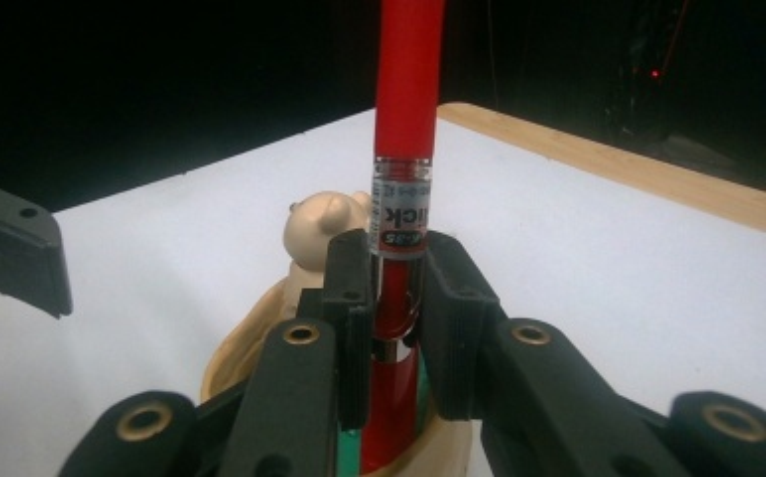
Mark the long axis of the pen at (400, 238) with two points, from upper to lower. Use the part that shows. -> (412, 0) and (387, 475)
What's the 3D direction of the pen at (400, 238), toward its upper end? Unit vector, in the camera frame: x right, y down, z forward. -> x=0.04, y=-0.95, z=-0.30
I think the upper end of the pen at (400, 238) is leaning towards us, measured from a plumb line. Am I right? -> Nope.
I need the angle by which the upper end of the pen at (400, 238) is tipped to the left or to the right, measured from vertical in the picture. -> 3 deg to the right.
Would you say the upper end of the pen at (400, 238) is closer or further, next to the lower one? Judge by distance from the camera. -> Closer.
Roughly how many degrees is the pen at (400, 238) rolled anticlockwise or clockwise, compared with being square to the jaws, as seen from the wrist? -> 0 deg.
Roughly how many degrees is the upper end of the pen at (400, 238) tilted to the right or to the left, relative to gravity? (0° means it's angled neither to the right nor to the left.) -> 3 deg to the right.
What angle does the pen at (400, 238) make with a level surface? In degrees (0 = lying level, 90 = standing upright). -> 71 deg.
